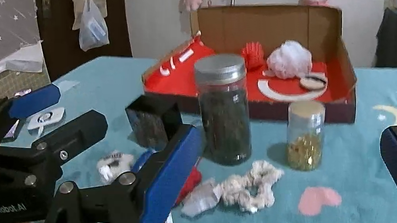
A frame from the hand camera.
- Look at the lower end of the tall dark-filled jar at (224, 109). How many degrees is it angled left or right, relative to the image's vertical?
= 5° right.
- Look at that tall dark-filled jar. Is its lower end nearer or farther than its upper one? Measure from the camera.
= Farther.
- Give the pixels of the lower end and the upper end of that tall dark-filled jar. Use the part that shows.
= (230, 164) and (220, 54)
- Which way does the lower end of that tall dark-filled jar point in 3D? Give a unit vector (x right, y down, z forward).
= (0.11, 0.87, 0.49)
